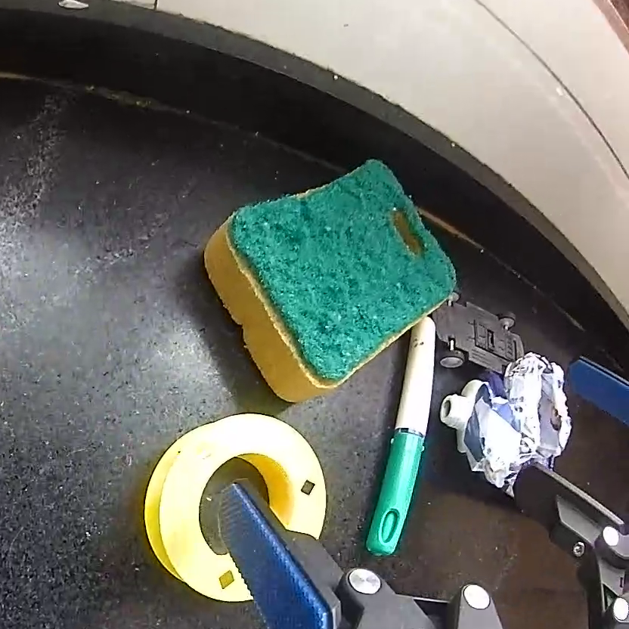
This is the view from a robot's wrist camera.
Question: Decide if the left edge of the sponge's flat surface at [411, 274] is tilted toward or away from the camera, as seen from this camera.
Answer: Toward

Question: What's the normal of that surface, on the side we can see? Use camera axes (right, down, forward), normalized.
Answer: (0.56, -0.31, -0.77)

